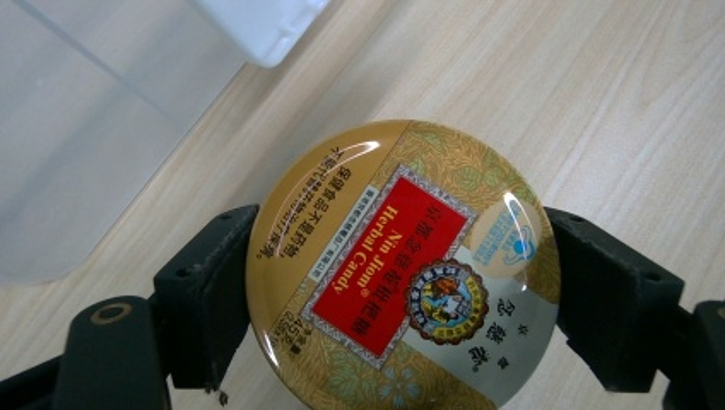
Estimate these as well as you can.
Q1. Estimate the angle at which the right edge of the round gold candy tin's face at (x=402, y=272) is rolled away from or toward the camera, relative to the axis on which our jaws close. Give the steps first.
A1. Normal (right, down, forward): x=0.02, y=-0.10, z=-1.00
Line between the fingertips: x=1.00, y=0.00, z=0.00
Result: 1° away from the camera.

